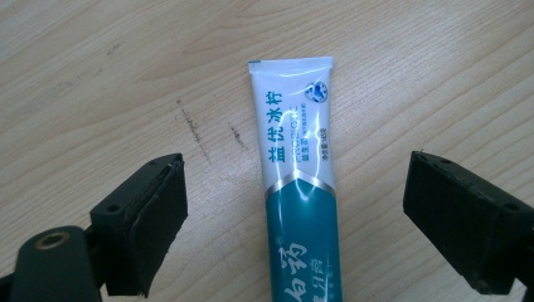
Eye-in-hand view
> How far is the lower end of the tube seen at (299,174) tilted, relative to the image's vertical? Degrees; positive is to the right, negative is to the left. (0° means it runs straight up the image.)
5
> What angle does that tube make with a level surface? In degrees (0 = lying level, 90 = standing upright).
6 degrees.
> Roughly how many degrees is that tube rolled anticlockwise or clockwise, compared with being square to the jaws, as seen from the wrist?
3 degrees anticlockwise.
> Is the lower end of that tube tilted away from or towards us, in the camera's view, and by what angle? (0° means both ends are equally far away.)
10 degrees towards us.
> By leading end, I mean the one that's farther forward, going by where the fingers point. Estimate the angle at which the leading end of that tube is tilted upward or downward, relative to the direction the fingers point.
58 degrees upward.
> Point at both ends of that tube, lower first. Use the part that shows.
(309,301) and (289,56)
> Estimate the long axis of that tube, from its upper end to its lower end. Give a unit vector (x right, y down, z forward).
(0.05, 0.97, -0.24)
